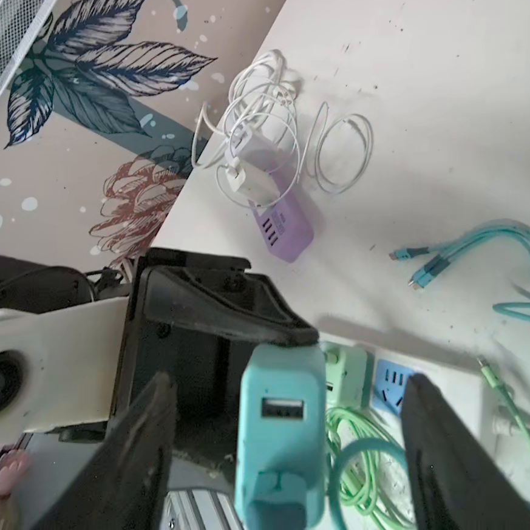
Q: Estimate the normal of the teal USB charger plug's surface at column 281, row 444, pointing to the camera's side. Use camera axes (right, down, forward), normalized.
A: [-0.11, 0.00, -0.99]
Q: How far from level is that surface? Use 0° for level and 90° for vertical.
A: 43 deg
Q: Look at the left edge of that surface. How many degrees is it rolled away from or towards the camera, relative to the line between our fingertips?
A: Away by 4 deg
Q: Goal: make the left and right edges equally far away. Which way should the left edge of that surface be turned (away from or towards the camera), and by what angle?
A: Turn it towards the camera by 4 deg
